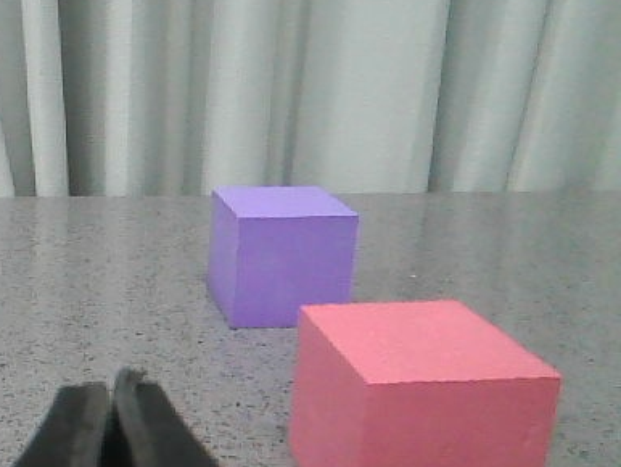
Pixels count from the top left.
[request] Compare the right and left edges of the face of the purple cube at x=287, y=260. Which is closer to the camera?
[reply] left
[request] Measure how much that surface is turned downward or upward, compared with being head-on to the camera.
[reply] 21° down
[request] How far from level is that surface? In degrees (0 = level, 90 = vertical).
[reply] 89°
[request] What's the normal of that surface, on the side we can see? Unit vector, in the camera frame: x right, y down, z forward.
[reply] x=0.31, y=0.31, z=-0.90
